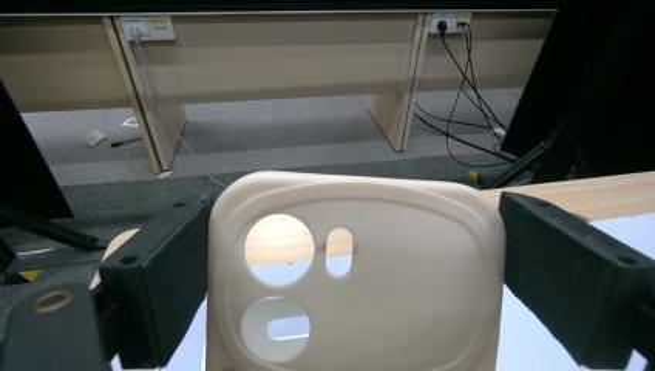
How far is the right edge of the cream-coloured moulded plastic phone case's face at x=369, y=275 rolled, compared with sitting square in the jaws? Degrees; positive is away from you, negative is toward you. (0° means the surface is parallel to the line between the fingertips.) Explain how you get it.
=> Normal (right, down, forward): x=0.01, y=0.07, z=-1.00
Line between the fingertips: x=1.00, y=0.00, z=0.00
Result: 1
